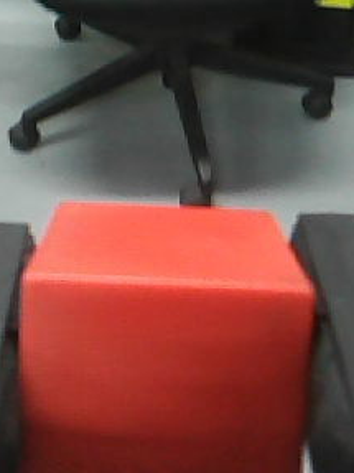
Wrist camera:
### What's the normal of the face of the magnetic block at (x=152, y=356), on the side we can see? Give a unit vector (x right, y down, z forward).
(0.02, 0.45, -0.89)

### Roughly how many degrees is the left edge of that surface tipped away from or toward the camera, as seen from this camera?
0 degrees

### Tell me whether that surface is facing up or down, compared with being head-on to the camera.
down

